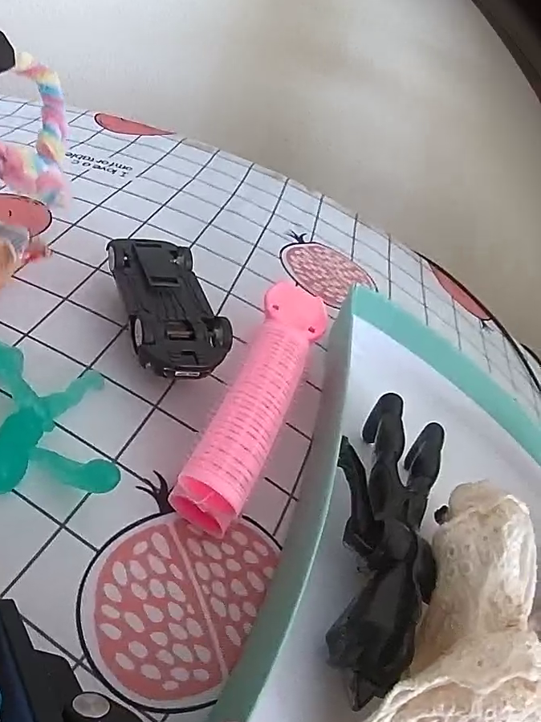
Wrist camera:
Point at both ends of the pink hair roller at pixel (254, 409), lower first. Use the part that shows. (192, 523) and (304, 289)
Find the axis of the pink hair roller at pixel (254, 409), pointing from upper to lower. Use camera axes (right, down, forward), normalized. x=-0.31, y=0.58, z=-0.76
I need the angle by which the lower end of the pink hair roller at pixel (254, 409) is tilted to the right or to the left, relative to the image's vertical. left by 26°
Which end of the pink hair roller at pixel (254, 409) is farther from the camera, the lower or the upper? upper
